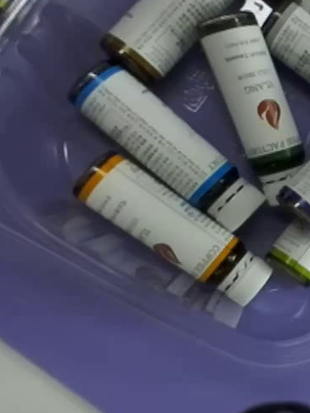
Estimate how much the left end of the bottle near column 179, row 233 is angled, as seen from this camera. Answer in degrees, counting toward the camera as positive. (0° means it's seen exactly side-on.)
-2
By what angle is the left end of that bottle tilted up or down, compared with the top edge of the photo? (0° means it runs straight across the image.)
34° up
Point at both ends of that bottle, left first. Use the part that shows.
column 87, row 171 and column 261, row 288
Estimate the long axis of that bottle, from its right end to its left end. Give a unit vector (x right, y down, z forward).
x=-0.79, y=-0.61, z=0.09
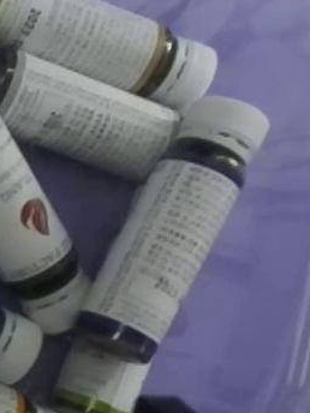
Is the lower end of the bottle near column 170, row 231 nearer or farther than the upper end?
nearer
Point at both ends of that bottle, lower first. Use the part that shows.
column 108, row 352 and column 237, row 100
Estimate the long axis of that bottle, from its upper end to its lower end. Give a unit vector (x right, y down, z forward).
x=-0.38, y=0.86, z=-0.33
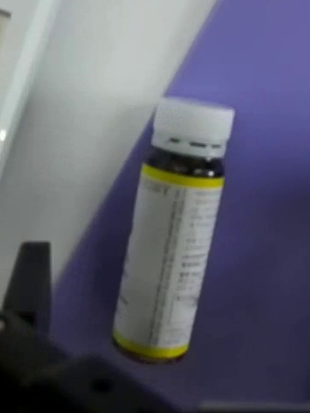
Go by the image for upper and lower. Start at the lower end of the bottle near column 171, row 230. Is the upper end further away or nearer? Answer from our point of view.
nearer
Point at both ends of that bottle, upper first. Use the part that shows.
column 198, row 101 and column 145, row 361
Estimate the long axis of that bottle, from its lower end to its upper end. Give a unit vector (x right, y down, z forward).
x=0.19, y=-0.95, z=-0.25
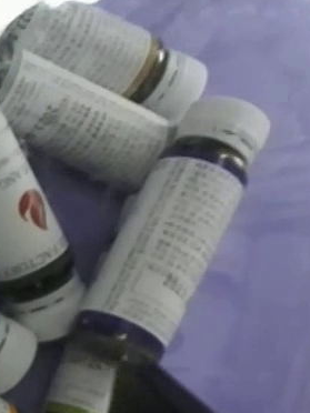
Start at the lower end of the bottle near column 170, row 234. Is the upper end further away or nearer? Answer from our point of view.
further away
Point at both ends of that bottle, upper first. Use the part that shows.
column 240, row 100 and column 106, row 358
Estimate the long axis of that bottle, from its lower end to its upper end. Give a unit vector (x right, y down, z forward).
x=0.37, y=-0.81, z=0.45
